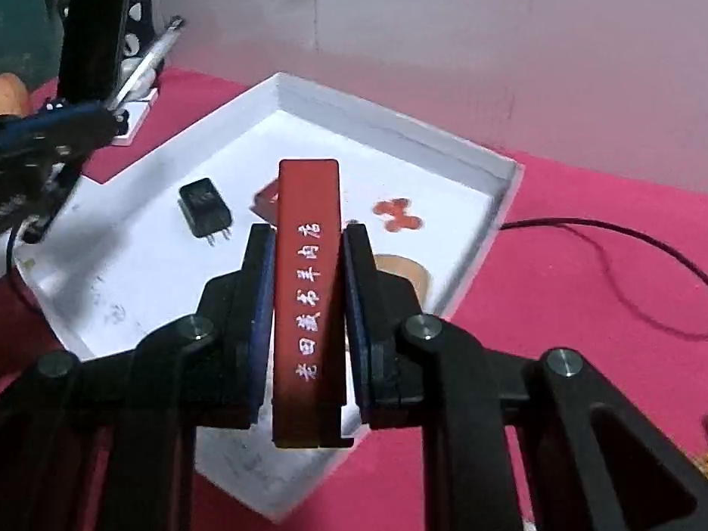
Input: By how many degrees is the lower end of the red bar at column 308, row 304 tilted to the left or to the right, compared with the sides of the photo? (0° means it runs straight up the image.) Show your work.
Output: Ends: lower column 314, row 447; upper column 303, row 159
Result: 2 degrees right
